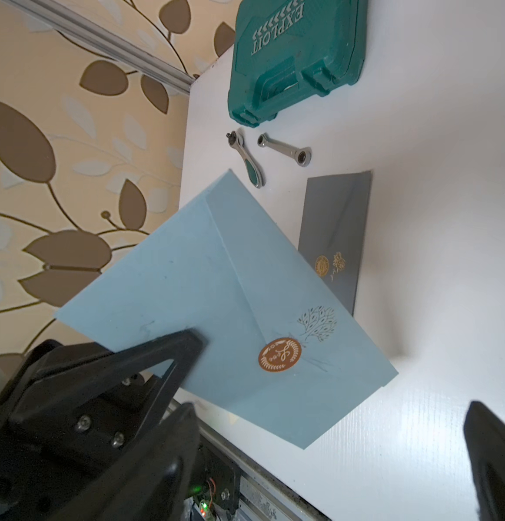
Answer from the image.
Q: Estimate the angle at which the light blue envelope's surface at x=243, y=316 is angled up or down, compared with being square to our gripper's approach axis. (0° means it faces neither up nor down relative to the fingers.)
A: 3° down.
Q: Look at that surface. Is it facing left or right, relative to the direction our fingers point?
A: Right.
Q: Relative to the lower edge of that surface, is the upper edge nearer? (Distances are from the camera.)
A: Yes.
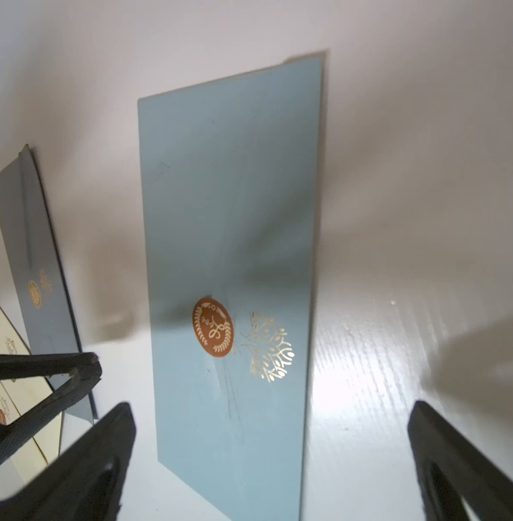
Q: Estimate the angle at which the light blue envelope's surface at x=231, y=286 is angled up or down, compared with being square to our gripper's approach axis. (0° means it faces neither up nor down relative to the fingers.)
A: 15° up.
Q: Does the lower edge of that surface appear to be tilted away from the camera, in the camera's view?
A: Yes.
